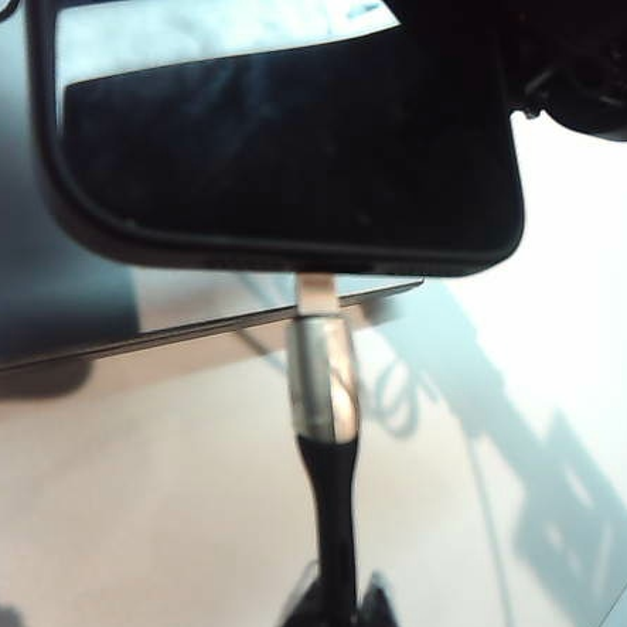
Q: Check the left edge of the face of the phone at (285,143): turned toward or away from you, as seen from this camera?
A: Toward me.
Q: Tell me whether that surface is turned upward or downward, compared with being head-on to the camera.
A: Upward.
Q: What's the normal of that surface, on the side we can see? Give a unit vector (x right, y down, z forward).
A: x=0.38, y=-0.23, z=-0.90
